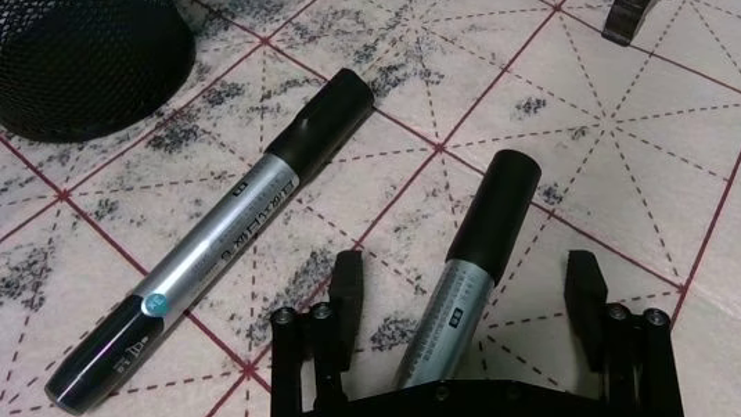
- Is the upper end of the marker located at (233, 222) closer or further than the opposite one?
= further
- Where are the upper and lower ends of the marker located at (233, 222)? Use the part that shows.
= (363, 82) and (60, 408)
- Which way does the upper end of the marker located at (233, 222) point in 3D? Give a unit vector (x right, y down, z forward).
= (0.59, -0.75, 0.30)
